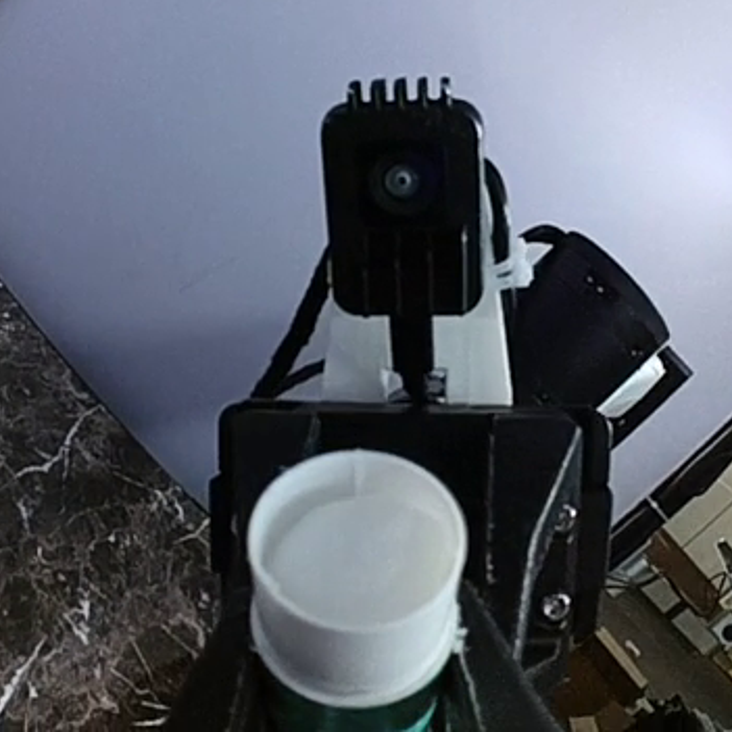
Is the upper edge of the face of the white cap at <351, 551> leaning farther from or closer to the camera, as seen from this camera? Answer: farther
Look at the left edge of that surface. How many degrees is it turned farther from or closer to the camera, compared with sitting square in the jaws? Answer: 2 degrees closer
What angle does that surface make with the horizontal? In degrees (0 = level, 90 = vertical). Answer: 58 degrees
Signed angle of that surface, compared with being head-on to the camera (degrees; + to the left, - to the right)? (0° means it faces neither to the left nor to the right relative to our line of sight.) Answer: -1
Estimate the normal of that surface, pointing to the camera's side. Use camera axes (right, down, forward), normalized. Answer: [0.04, -0.53, -0.85]
